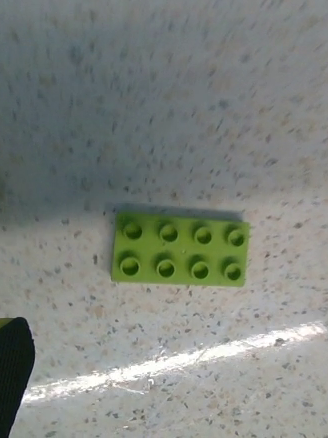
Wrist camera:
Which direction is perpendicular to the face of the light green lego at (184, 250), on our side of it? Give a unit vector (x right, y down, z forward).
(0.14, 0.04, -0.99)
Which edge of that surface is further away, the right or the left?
right
